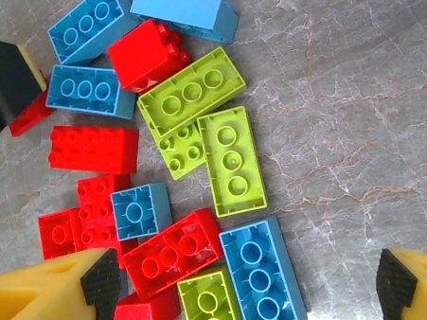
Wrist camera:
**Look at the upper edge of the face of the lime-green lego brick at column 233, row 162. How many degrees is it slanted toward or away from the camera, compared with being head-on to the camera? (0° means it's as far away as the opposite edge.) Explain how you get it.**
Normal (right, down, forward): [-0.33, 0.00, -0.94]
Result: 0°

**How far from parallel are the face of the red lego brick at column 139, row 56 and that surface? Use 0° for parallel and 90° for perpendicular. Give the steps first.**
Normal (right, down, forward): [-0.40, 0.02, -0.92]
Other normal: [-0.33, 0.00, -0.94]
Result: 4°

